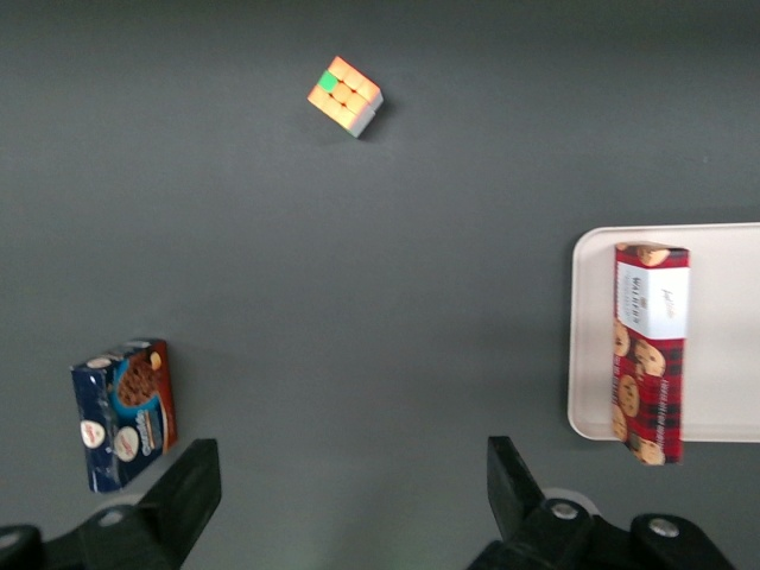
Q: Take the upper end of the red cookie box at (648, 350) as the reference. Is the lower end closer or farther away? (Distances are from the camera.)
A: Farther away.
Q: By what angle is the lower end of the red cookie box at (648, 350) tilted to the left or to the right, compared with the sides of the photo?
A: To the left by 2°.
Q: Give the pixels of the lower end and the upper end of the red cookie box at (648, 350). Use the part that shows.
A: (643, 463) and (651, 242)
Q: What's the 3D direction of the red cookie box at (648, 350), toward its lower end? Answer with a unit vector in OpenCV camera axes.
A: (0.05, 0.99, 0.13)
